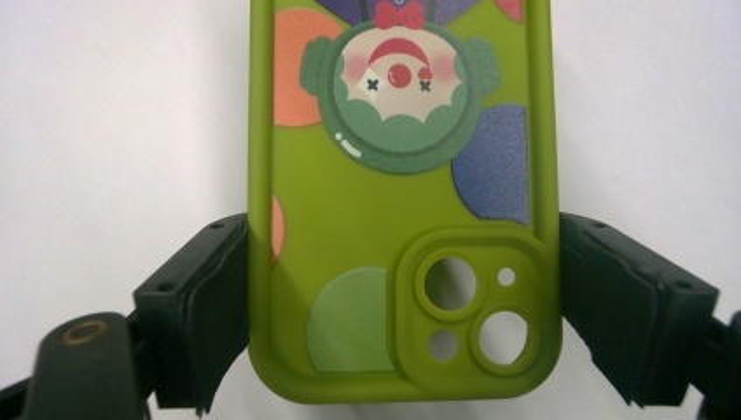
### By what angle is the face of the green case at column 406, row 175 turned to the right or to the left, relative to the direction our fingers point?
0°.

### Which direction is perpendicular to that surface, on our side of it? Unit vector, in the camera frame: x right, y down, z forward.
[0.00, -0.02, -1.00]

